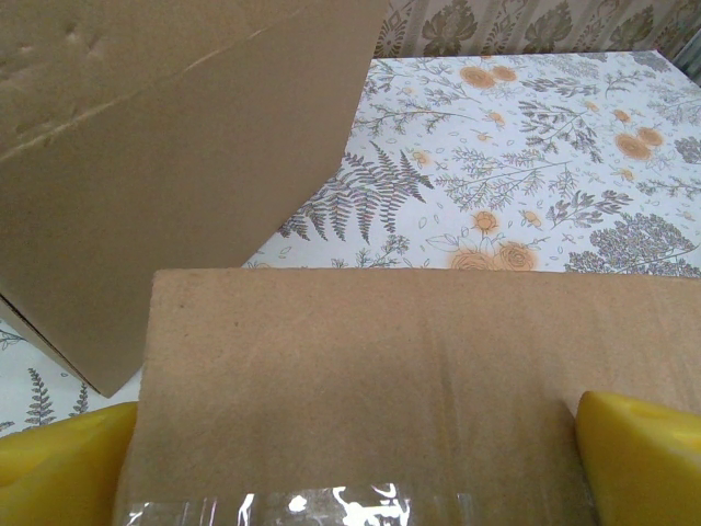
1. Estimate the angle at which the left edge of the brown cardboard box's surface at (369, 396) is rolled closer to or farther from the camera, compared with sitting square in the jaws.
Closer to the camera by 11°
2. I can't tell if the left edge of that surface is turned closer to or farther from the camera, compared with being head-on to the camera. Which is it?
Closer to the camera
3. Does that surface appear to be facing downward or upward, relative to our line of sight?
Upward
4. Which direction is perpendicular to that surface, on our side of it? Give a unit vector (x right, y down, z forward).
x=0.16, y=-0.53, z=-0.83
